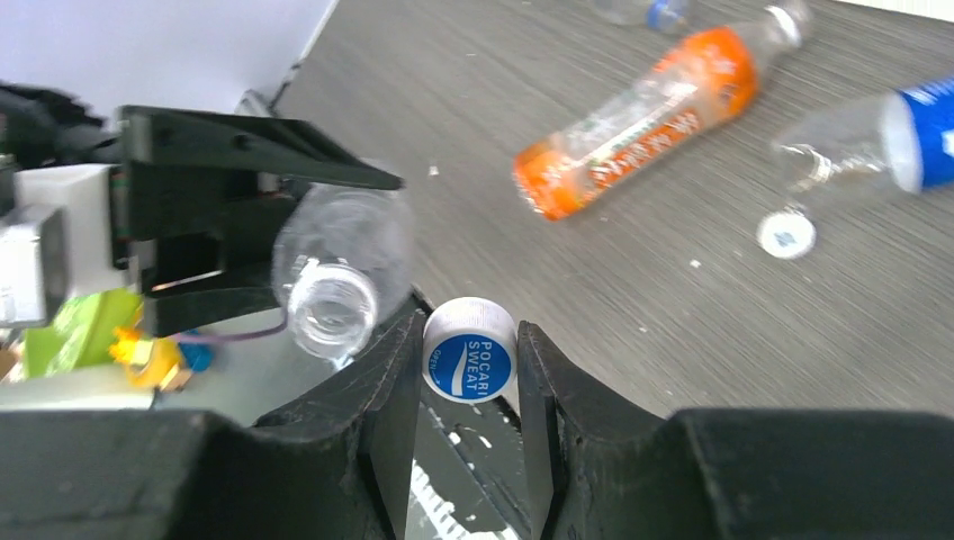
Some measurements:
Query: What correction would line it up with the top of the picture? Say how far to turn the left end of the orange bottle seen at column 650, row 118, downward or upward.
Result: Turn it 35° up.
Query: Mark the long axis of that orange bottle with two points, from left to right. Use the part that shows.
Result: column 528, row 203 and column 808, row 8
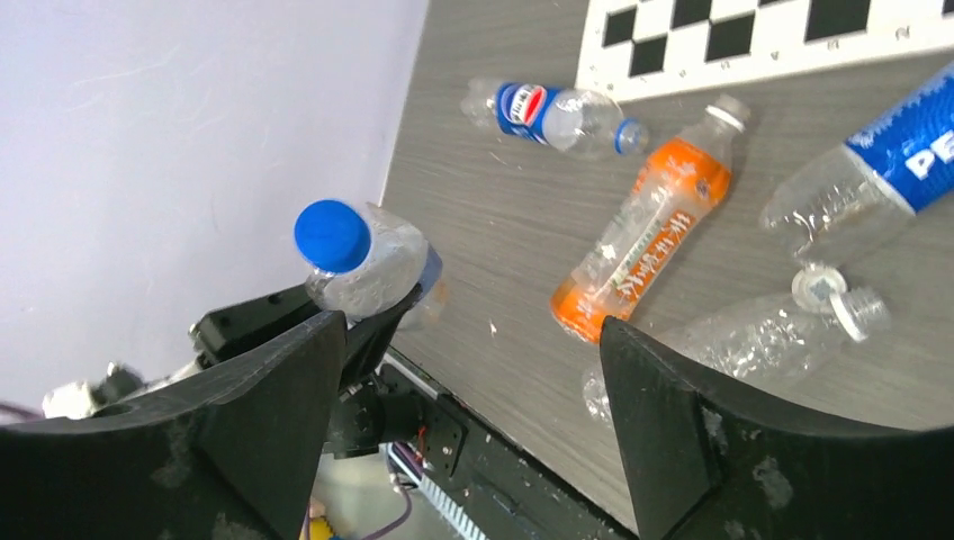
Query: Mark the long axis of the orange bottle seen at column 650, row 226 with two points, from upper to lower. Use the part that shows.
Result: column 744, row 105 and column 568, row 332
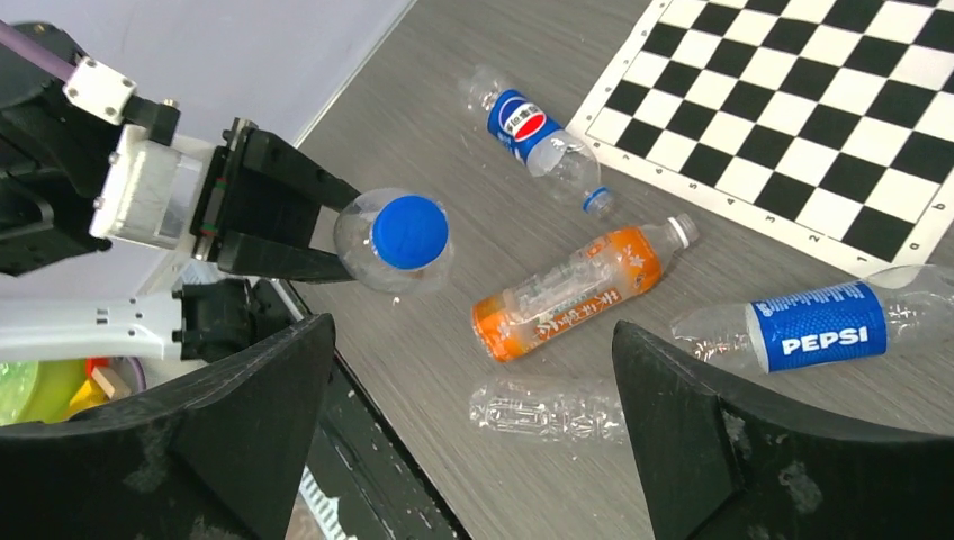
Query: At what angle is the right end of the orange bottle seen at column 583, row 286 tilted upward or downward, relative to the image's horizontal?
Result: 31° up.
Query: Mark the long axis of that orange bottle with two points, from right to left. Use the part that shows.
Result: column 692, row 221 and column 482, row 345
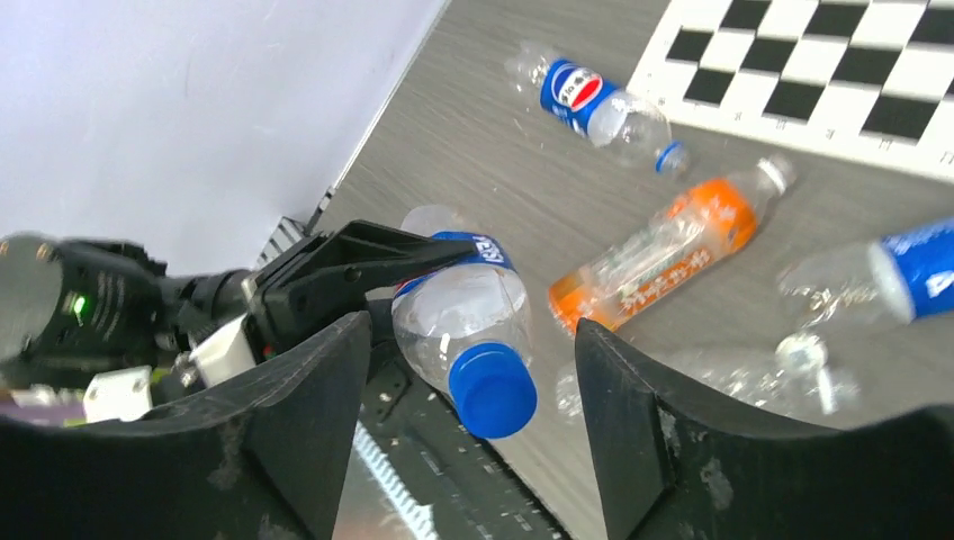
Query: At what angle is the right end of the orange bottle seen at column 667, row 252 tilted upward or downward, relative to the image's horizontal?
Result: 35° up.
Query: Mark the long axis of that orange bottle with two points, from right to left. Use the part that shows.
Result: column 791, row 165 and column 561, row 326
